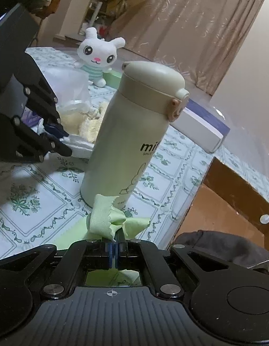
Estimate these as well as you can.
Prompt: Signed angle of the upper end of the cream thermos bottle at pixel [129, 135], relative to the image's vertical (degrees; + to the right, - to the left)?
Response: 26

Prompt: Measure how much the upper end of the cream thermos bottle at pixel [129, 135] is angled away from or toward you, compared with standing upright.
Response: 4° away

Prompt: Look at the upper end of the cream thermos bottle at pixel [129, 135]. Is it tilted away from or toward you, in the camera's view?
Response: toward

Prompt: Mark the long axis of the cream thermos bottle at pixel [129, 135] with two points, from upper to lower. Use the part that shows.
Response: [164, 65] and [93, 207]

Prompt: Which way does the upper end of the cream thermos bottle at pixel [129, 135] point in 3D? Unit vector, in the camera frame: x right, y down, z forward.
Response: [0.43, -0.73, -0.53]

